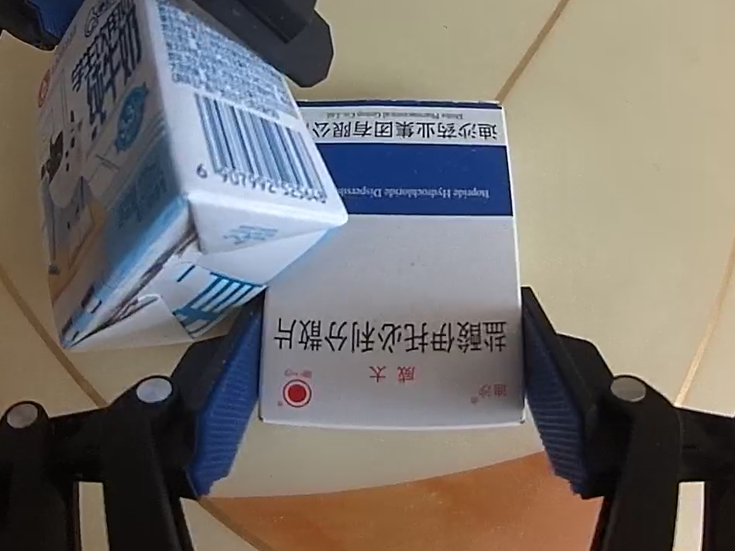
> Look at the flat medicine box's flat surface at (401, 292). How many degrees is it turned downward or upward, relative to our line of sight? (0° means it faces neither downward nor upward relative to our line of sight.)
up by 11 degrees
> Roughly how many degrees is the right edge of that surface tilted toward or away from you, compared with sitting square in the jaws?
toward by 1 degree
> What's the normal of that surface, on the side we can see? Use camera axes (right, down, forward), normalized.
[-0.05, -0.22, -0.97]
